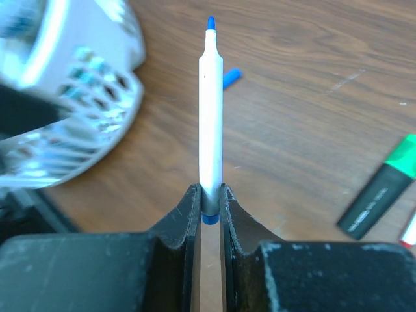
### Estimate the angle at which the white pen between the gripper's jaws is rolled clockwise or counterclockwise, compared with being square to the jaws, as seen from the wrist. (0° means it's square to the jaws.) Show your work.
Ends: upper (211, 16); lower (210, 223)
Axis, lower to upper (right, down, forward): x=0.00, y=-1.00, z=-0.09
Fingers: x=0.01, y=-0.76, z=0.65
Result: 0 deg

